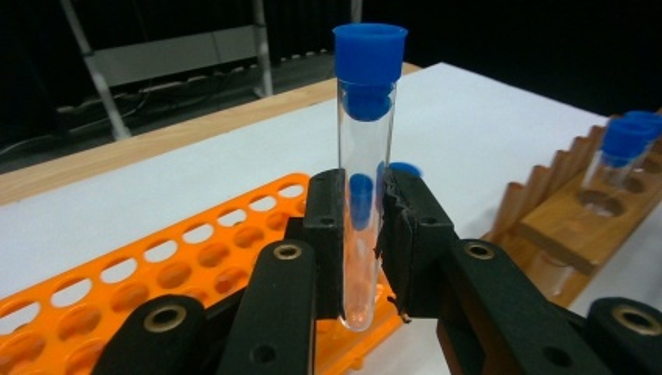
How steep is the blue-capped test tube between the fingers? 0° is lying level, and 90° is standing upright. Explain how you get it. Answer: Ends: lower (355,330); upper (369,24)
Axis, upper to lower (right, down, forward): x=0.01, y=0.83, z=0.56
Up: x=0.01, y=-0.78, z=-0.63
Result: 85 degrees.
